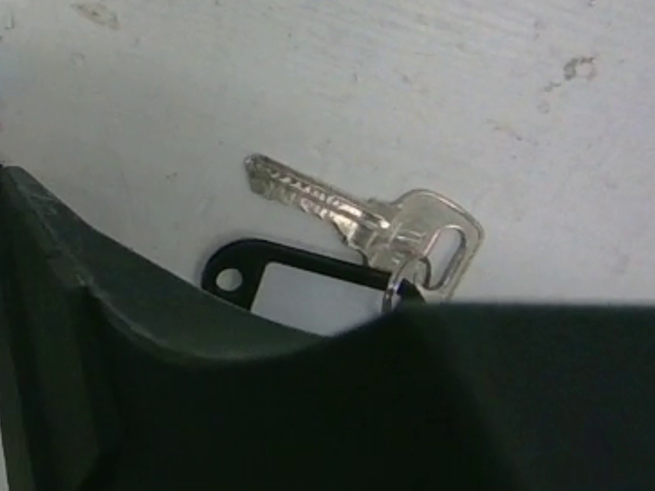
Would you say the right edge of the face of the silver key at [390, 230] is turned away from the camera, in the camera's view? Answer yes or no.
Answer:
Yes.
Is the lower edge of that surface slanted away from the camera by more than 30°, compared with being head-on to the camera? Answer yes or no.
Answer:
No.
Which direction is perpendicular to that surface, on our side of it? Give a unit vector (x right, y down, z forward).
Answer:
[0.38, 0.27, -0.89]
